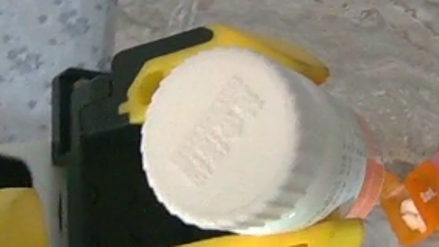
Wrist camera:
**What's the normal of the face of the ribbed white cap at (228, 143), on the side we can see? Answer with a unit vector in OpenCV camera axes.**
x=-0.42, y=-0.15, z=-0.90

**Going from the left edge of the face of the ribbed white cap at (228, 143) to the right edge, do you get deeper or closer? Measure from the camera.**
Closer.

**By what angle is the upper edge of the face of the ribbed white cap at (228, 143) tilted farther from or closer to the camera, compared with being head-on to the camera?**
8 degrees farther from the camera.

